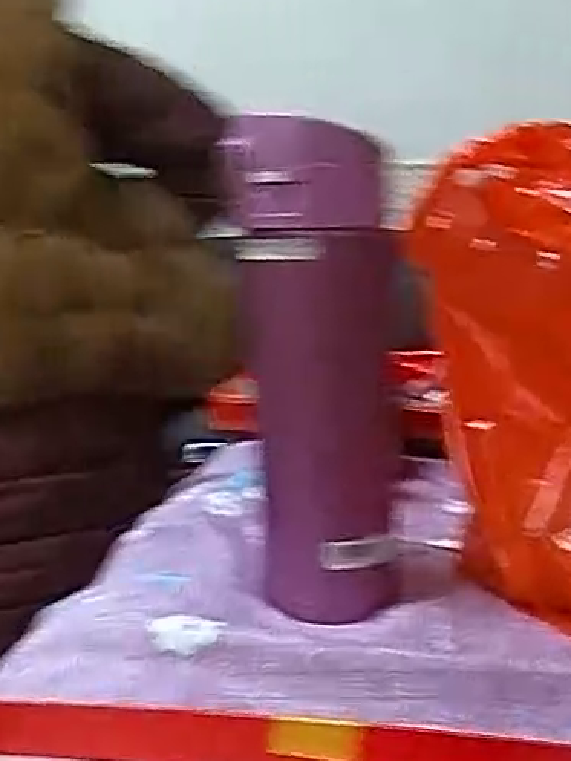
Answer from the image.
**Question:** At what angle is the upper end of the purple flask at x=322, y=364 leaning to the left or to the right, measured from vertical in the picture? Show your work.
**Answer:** Ends: upper x=303, y=110; lower x=332, y=624
Result: To the left by 3°

